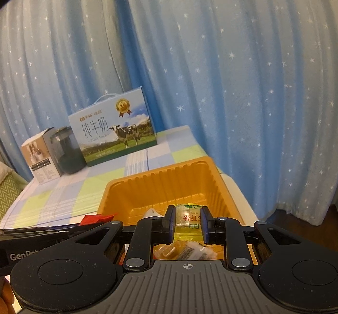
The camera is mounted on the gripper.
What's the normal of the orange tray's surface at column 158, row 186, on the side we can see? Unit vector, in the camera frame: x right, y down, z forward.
(-0.03, 0.19, -0.98)

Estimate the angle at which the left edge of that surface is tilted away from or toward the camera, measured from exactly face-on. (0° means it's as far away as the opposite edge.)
5 degrees away from the camera

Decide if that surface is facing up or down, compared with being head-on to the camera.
down

